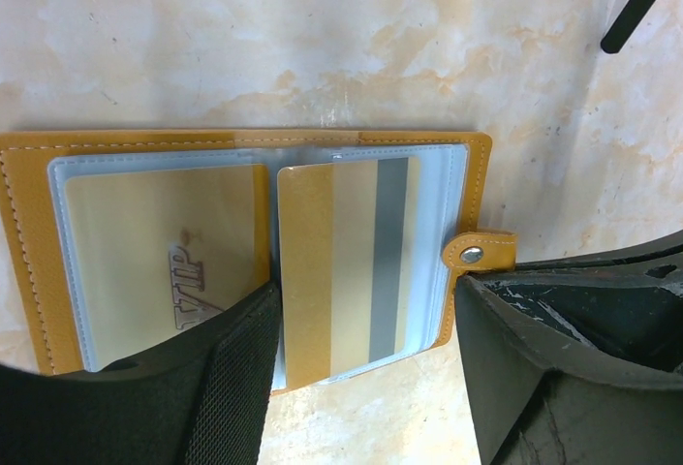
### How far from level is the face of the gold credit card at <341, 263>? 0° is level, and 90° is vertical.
2°

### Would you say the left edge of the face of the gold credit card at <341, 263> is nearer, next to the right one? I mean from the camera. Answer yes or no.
Yes

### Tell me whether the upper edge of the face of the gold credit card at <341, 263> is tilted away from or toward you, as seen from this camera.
Toward

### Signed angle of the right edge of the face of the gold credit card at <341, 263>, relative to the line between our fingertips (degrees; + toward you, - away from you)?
-30

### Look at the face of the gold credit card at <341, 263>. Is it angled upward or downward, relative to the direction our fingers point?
Up

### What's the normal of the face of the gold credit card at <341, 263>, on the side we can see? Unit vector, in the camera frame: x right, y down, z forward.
[0.45, 0.33, -0.83]

